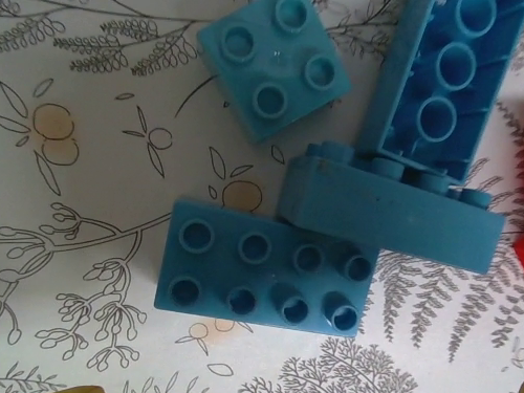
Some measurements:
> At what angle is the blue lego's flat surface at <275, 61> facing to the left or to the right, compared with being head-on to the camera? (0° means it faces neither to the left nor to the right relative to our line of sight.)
11° right
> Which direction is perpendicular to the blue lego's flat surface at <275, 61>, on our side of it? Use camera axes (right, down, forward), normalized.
x=0.16, y=0.08, z=-0.98
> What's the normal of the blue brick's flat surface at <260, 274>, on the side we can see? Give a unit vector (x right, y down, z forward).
x=0.16, y=0.06, z=-0.98
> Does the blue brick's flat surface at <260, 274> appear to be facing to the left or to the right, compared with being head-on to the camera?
Right
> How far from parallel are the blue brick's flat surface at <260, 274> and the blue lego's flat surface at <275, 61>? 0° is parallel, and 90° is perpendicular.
1°
